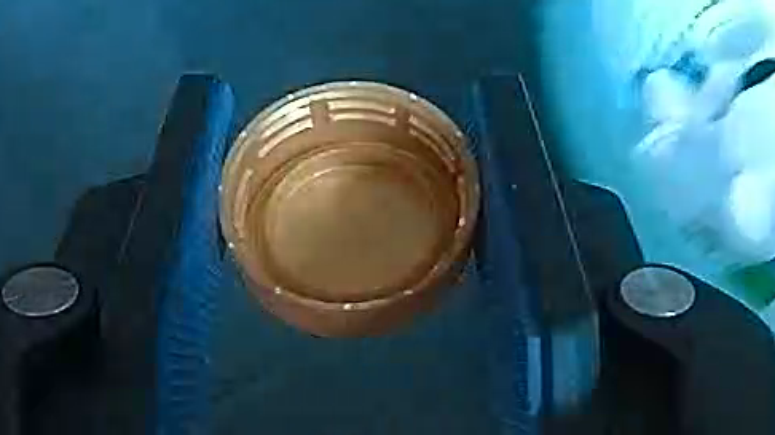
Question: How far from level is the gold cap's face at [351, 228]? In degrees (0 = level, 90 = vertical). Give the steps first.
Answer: Normal (right, down, forward): [0.15, -0.05, -0.99]
Up: [-0.03, -0.52, -0.85]
Result: 30°

